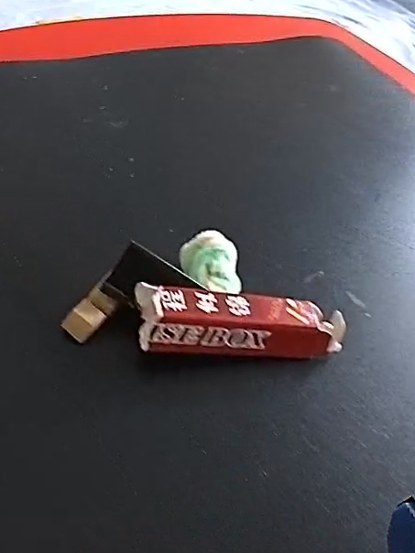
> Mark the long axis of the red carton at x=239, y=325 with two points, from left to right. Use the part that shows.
x=133, y=318 and x=344, y=334
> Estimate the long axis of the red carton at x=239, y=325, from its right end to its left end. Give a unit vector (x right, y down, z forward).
[-0.93, -0.09, -0.35]
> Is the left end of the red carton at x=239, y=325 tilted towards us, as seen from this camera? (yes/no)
yes
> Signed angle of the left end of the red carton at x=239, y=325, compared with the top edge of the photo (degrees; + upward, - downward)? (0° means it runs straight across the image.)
4
